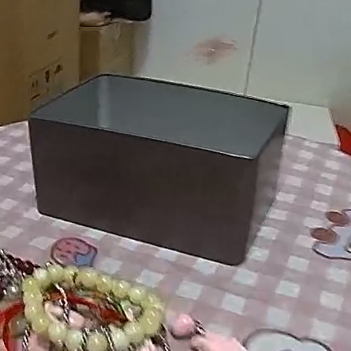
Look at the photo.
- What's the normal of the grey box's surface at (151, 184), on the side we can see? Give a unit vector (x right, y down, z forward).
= [-0.37, 0.44, -0.82]
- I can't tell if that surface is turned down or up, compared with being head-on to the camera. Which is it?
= down
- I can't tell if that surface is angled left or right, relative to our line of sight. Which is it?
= left
